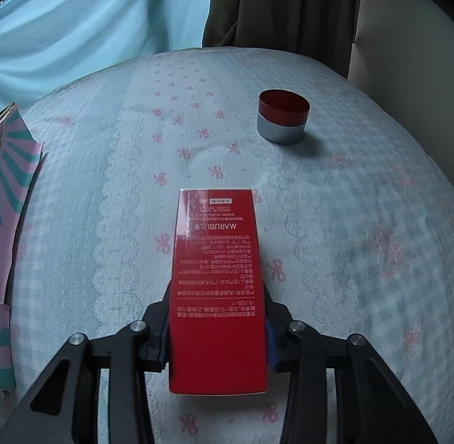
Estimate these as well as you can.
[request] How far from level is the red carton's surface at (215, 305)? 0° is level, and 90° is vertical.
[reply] 1 deg
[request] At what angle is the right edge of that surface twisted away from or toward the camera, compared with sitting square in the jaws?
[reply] toward the camera by 1 deg
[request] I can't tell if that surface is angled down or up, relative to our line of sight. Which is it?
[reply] up
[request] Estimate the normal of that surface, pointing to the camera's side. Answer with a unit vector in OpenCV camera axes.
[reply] (0.03, -0.51, -0.86)
